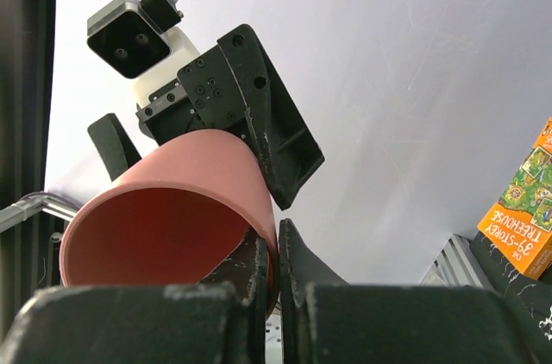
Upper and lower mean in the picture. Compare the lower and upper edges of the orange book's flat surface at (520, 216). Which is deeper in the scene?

the upper edge

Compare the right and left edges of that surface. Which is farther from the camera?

the left edge

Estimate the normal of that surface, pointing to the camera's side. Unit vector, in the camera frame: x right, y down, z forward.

[-0.93, -0.36, 0.02]

